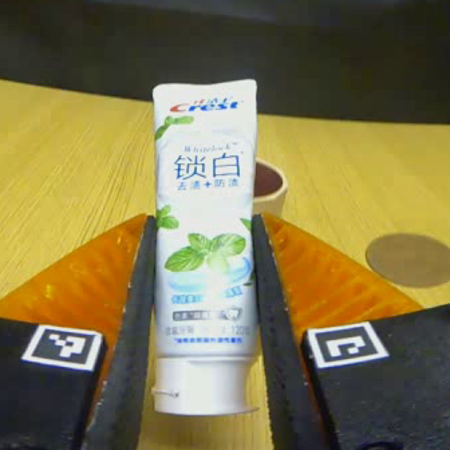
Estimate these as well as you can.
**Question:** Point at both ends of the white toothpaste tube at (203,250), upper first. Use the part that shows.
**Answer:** (202,79) and (206,414)

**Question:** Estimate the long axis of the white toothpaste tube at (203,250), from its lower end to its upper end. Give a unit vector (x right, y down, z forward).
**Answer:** (-0.03, -0.99, 0.13)

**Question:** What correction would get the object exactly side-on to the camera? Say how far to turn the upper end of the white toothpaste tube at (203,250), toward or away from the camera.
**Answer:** turn it 5 degrees toward the camera

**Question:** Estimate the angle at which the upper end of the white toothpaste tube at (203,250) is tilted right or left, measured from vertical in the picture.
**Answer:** 1 degree left

